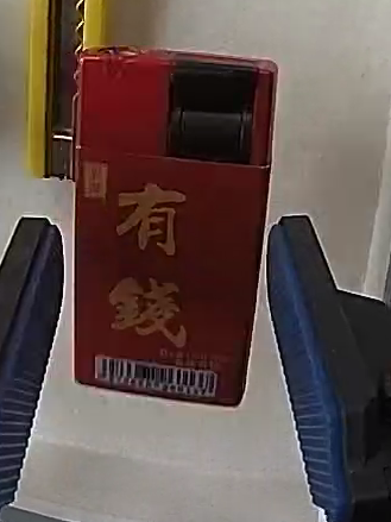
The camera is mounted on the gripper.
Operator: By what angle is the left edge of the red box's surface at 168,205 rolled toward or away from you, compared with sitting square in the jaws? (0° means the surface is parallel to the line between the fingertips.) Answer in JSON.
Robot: {"direction": "away", "degrees": 6}
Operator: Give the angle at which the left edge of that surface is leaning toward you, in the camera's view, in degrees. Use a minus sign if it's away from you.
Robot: -6
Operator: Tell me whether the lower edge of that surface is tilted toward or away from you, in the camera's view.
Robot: Away.
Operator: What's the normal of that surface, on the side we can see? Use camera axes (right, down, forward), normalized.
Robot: (-0.06, 0.38, -0.92)
